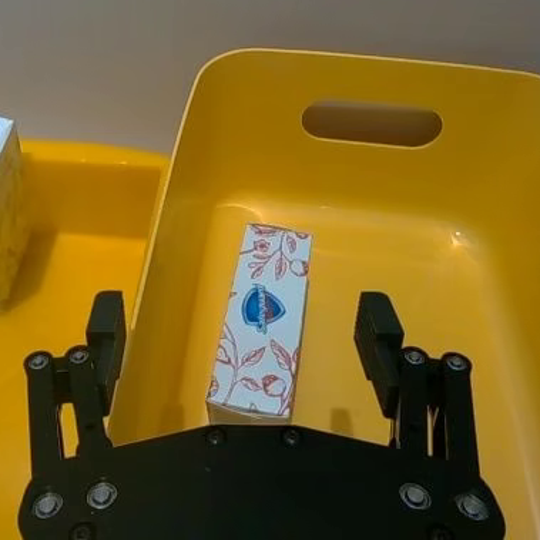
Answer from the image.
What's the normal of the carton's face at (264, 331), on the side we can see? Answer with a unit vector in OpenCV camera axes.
[0.04, -0.55, -0.84]
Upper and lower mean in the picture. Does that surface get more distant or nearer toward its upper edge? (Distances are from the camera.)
More distant
